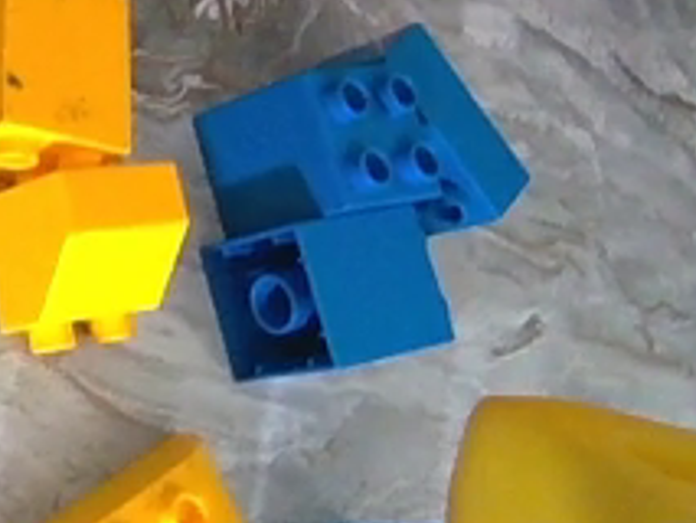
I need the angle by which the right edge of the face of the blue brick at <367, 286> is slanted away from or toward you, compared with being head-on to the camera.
47° away
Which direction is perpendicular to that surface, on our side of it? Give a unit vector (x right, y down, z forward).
(0.72, -0.16, -0.68)
